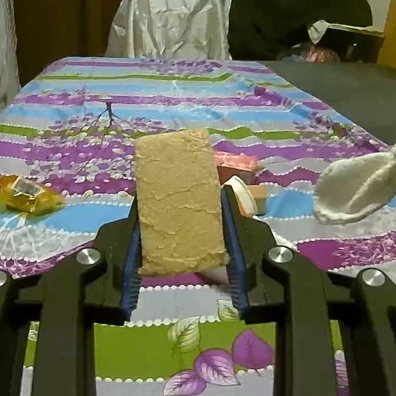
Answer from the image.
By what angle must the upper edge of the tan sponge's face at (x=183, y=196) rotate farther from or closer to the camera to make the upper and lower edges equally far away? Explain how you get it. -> Normal (right, down, forward): [0.17, -0.40, -0.90]
Result: turn it closer to the camera by 24 degrees
